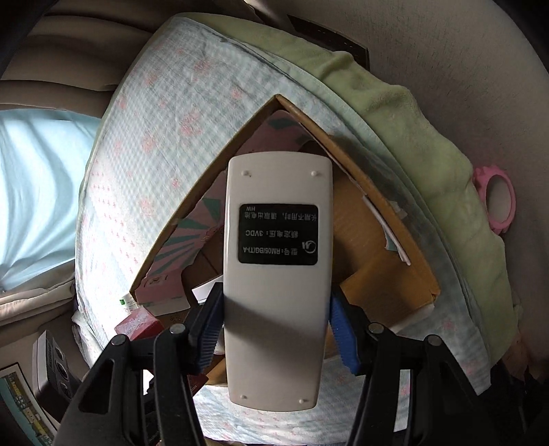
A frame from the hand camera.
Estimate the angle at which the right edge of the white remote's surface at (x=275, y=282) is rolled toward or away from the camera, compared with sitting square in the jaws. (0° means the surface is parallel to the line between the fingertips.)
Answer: Toward by 4°.
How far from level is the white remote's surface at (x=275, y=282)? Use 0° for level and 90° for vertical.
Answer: 22°.
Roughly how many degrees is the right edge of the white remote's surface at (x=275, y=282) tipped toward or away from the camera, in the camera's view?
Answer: Toward by 4°.
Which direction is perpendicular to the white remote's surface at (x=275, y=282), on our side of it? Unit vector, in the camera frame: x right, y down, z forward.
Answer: (-0.08, -0.08, -0.99)
